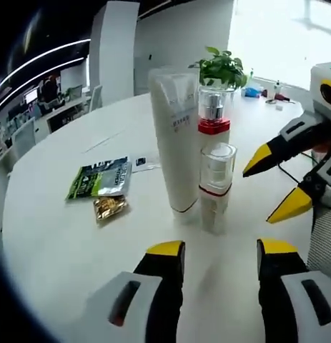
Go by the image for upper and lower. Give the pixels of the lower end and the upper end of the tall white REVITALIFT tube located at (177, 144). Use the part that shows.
(188, 221) and (174, 67)
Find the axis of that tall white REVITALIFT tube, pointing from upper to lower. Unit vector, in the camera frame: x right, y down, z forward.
x=0.16, y=0.80, z=0.58
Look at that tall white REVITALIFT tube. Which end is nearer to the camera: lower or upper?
Upper
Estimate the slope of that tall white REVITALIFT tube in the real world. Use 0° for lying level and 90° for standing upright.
87 degrees
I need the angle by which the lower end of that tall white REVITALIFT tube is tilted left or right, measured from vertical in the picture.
Right by 5 degrees
